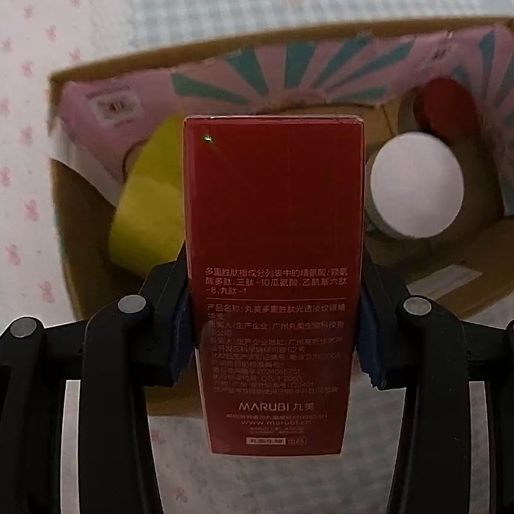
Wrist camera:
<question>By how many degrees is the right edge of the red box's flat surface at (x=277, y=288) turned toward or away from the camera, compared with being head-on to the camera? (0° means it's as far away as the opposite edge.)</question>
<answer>toward by 1 degree</answer>
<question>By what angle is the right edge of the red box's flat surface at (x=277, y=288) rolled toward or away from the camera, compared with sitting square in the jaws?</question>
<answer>toward by 2 degrees</answer>
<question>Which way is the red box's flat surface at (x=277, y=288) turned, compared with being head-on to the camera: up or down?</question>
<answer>down</answer>
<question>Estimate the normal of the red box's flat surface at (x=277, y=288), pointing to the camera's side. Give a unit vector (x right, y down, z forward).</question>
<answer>[-0.06, 0.29, -0.95]</answer>
